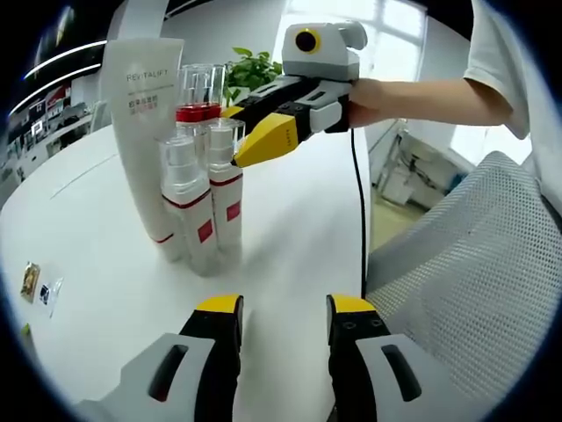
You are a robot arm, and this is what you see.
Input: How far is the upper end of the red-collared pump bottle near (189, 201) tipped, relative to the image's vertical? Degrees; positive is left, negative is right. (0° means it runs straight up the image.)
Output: 13
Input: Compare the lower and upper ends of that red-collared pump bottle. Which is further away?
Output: Lower.
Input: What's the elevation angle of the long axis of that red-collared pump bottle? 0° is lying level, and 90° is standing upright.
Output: 84°.
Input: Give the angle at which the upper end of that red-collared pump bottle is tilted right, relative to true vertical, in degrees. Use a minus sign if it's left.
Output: -3
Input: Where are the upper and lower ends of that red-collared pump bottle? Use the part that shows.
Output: (177, 127) and (211, 273)
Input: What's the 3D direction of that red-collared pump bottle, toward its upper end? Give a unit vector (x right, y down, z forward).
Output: x=0.06, y=-0.81, z=-0.59
